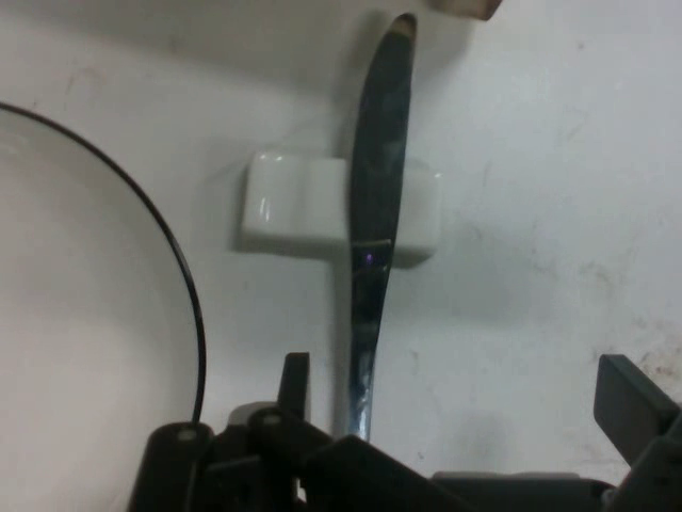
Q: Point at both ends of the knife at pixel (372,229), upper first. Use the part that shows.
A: (391,12) and (355,438)
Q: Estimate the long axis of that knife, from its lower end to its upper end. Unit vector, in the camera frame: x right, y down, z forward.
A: x=0.08, y=-1.00, z=-0.05
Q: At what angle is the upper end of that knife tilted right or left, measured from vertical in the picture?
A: 5° right
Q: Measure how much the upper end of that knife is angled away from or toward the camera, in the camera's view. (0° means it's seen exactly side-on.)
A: 0°
